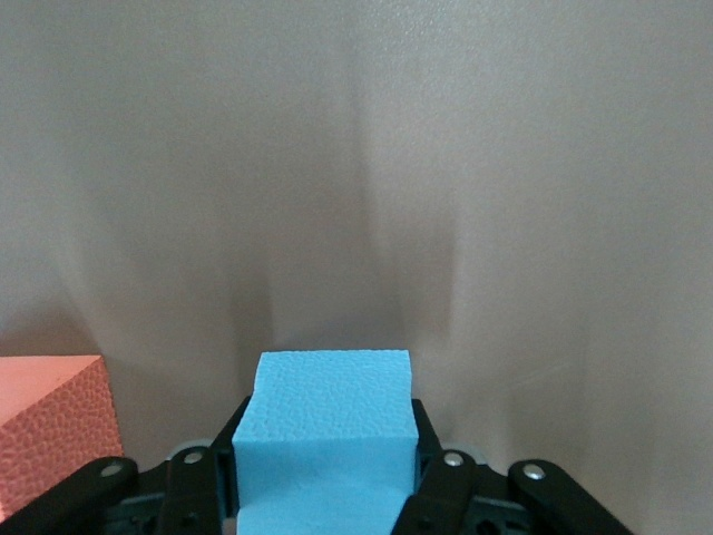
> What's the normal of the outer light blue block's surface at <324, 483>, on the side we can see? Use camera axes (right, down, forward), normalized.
x=0.07, y=0.22, z=-0.97
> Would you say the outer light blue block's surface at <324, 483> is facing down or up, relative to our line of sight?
down
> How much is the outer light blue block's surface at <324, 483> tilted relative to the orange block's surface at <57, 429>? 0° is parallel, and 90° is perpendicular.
86°
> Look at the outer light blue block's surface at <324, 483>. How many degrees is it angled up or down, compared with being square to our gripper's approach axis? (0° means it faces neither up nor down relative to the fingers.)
down by 8°
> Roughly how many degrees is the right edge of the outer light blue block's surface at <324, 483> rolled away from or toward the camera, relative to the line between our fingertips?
away by 4°
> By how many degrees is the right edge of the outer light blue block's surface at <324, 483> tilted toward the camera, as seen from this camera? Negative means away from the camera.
-1
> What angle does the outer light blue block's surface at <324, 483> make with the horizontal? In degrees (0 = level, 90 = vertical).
4°
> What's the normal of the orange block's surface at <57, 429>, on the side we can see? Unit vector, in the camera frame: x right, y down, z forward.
x=1.00, y=-0.05, z=-0.02
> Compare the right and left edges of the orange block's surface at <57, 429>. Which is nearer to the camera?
left
